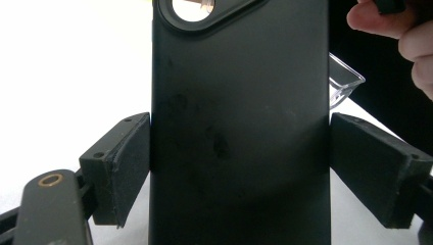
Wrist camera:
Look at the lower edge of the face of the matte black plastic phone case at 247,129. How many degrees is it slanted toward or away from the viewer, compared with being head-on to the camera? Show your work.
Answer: Normal (right, down, forward): (-0.01, -0.09, -1.00)
Result: toward by 4°
